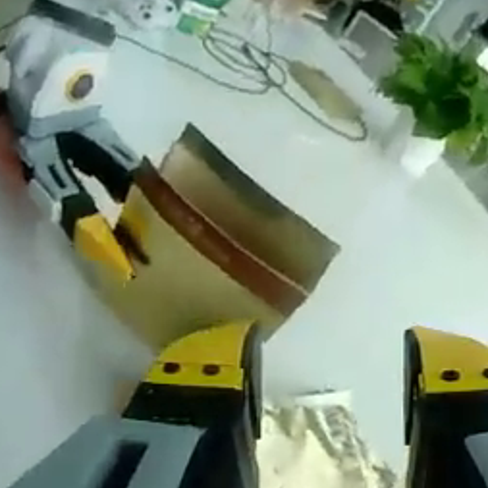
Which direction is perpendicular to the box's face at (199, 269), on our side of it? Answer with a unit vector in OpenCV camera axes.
x=-0.49, y=0.45, z=-0.75
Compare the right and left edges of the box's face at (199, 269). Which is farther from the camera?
Left.
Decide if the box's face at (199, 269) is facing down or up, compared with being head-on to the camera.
Down.
